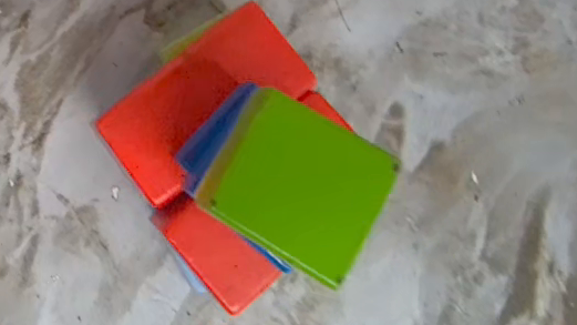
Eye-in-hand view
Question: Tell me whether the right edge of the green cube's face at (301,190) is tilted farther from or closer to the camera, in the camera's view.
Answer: Farther from the camera.

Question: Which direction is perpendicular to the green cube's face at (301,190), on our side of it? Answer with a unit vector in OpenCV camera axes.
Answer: (0.24, 0.03, -0.97)

